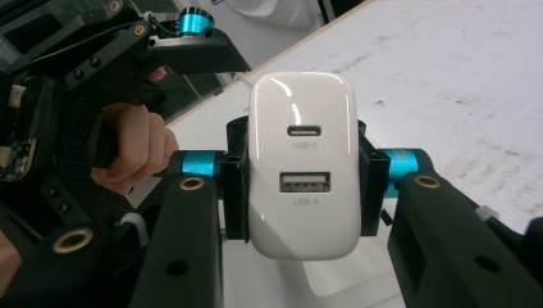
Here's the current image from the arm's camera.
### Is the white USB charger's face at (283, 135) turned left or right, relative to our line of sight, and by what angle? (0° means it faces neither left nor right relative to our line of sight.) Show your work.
Normal (right, down, forward): (-0.04, -0.11, -0.99)
Result: 0 degrees.

